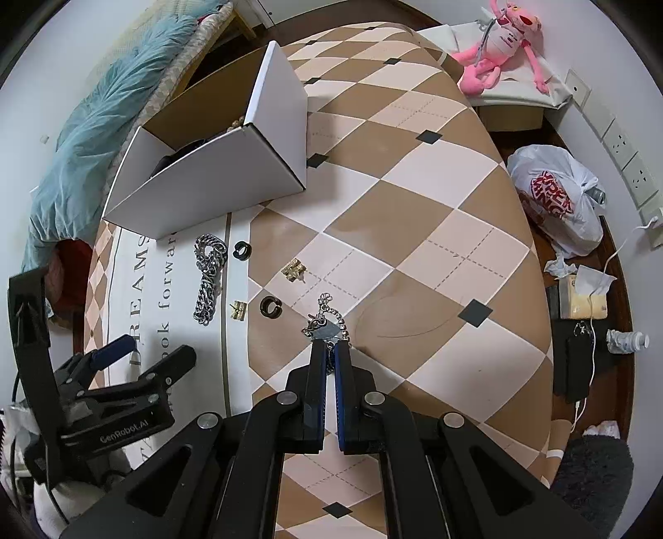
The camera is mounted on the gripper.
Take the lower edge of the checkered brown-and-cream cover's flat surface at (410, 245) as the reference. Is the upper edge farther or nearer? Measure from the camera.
farther
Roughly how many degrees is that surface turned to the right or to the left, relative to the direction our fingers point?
22° left
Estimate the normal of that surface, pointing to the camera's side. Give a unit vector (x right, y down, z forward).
x=-0.32, y=-0.25, z=-0.91
